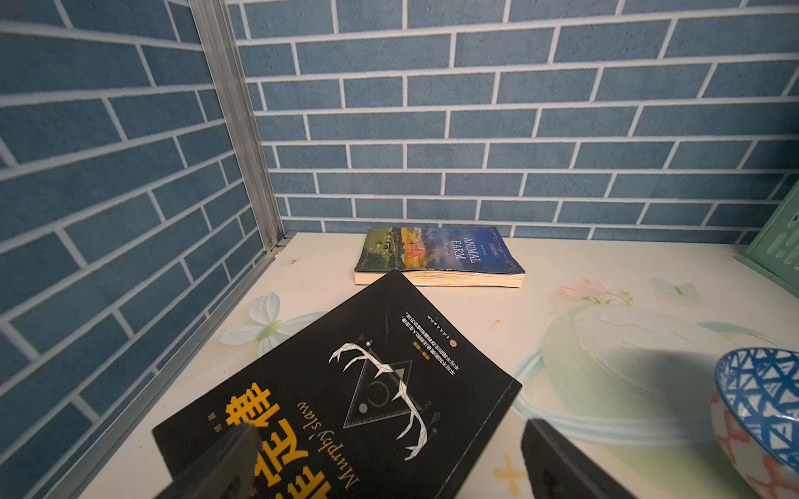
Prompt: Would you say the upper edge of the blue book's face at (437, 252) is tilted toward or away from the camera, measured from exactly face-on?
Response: away

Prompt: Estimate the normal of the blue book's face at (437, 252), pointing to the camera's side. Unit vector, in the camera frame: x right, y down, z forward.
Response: (-0.04, -0.89, -0.45)

